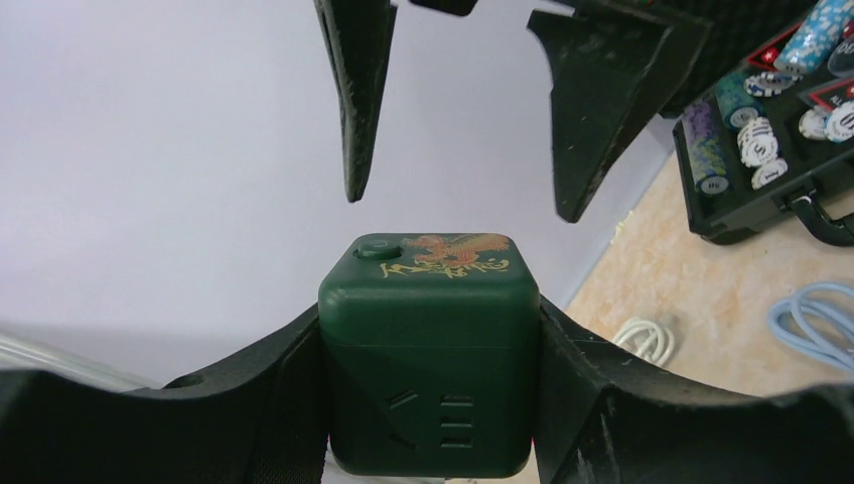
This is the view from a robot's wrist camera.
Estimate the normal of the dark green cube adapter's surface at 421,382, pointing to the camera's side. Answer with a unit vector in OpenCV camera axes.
x=-0.06, y=0.25, z=-0.97
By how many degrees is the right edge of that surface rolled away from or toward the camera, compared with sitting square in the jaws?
Toward the camera by 3°.
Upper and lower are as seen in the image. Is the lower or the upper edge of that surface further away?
The lower edge.
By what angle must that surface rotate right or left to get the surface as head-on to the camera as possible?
Turn it right by 5°.
